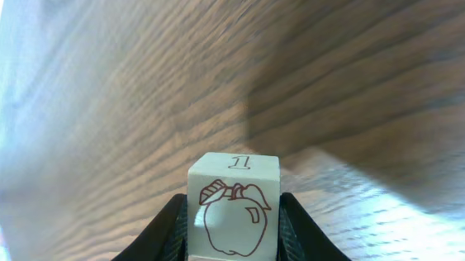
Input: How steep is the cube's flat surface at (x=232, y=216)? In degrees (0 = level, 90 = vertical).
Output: 28 degrees
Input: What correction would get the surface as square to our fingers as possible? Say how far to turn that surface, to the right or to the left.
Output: turn it 10 degrees right
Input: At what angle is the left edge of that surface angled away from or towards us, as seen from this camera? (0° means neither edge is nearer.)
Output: 10 degrees away
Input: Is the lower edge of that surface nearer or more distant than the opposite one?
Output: more distant
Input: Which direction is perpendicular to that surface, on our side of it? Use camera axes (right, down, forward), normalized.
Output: x=-0.16, y=0.10, z=-0.98
